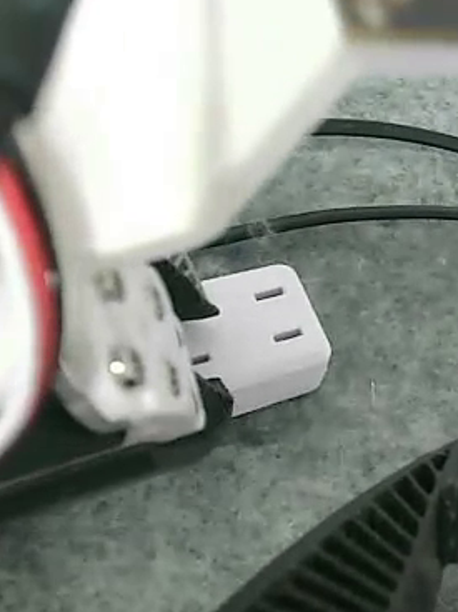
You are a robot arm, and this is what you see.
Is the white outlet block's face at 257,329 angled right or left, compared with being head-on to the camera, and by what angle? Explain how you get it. Normal (right, down, forward): (0.03, -0.57, -0.82)
Result: 4 deg right
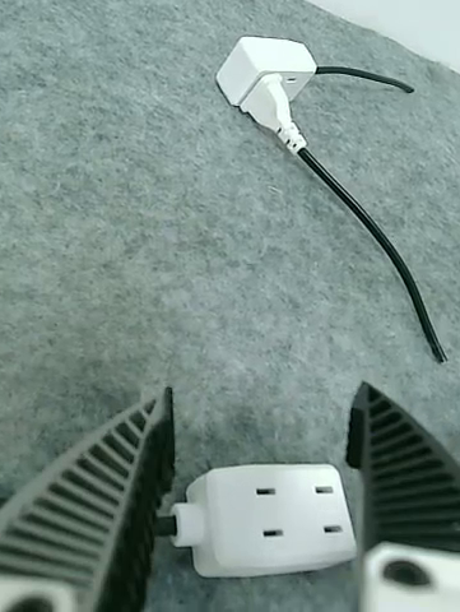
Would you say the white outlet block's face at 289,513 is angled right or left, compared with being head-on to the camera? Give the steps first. Normal (right, down, forward): (0.46, -0.50, -0.73)
Result: Right
